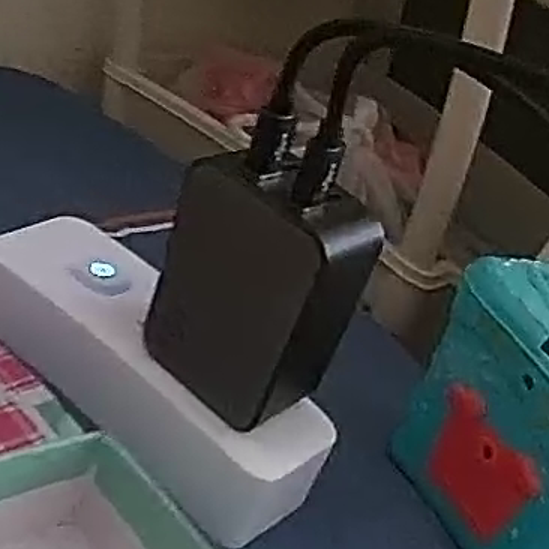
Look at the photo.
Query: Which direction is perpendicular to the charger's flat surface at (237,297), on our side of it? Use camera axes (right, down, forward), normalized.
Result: [-0.49, 0.25, -0.84]
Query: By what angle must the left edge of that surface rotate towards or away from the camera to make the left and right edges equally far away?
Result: turn it 33 degrees towards the camera
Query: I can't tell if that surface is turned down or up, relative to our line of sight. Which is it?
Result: down
